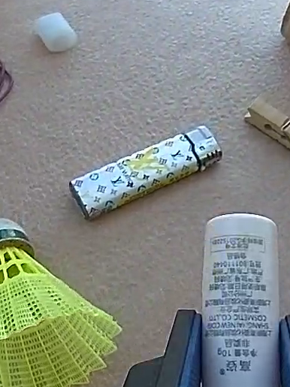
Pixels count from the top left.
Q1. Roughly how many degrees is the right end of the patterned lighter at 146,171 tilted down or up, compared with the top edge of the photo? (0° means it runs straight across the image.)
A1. 25° up

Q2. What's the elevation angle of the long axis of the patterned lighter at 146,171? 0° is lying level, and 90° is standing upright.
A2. 0°

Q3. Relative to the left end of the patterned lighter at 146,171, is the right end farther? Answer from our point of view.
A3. yes

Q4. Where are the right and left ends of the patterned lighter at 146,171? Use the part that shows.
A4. 216,139 and 76,204

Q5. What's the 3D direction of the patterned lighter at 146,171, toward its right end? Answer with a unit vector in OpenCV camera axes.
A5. x=0.86, y=-0.41, z=0.31

